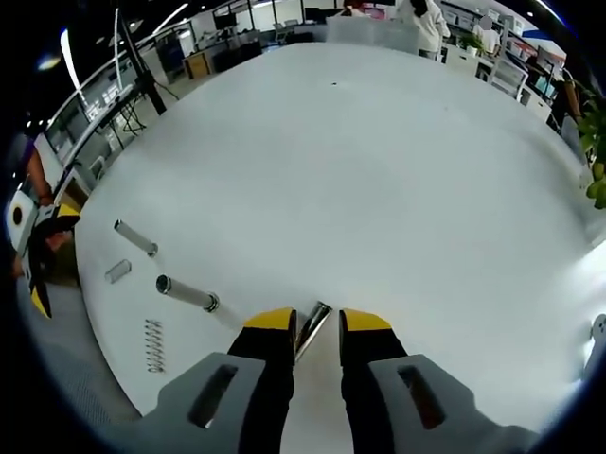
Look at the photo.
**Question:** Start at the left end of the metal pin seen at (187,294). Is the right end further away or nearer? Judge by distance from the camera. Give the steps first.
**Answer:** Ends: right (219,305); left (156,280)
Axis, left to right (right, down, forward): [0.14, 0.49, 0.86]
Result: further away

